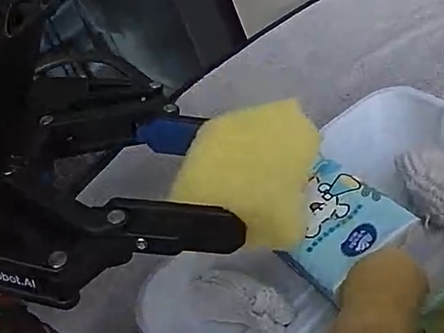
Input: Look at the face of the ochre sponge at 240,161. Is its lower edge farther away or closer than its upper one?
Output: Closer
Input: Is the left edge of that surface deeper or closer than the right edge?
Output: Deeper
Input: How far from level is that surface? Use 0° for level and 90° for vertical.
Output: 4 deg
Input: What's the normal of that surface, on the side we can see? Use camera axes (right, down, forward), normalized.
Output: [-0.44, -0.69, -0.58]
